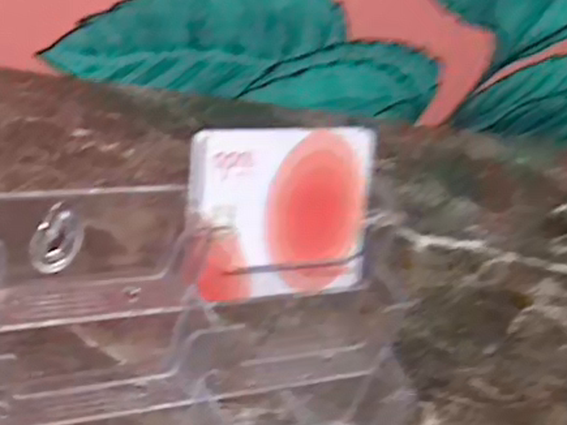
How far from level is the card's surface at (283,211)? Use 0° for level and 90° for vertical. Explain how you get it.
Normal (right, down, forward): [0.71, -0.04, -0.70]
Up: [0.44, -0.80, -0.41]
Result: 51 deg
